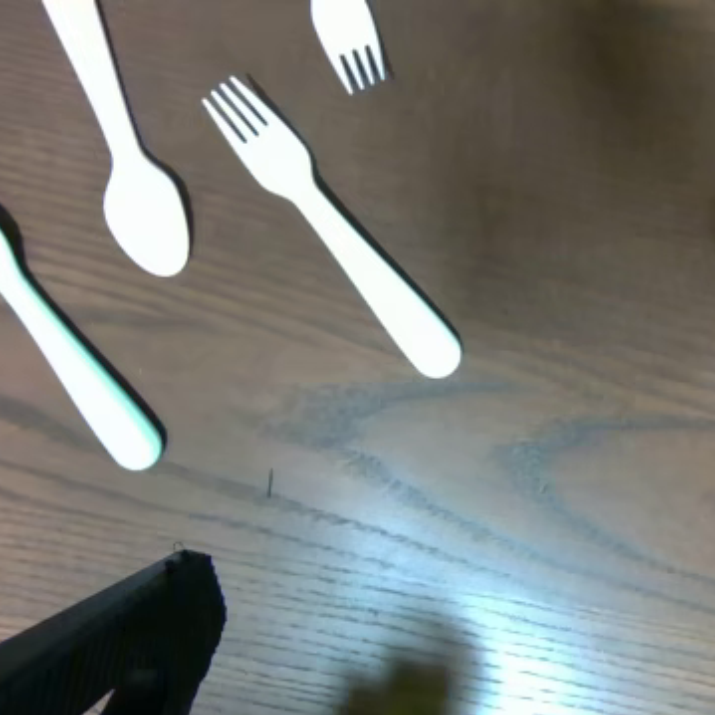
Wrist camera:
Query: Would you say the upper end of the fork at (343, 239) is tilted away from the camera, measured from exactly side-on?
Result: yes
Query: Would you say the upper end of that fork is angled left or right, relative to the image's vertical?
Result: left
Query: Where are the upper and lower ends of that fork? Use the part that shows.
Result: (217, 87) and (453, 371)
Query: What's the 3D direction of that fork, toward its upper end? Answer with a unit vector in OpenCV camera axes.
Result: (-0.63, -0.77, 0.13)
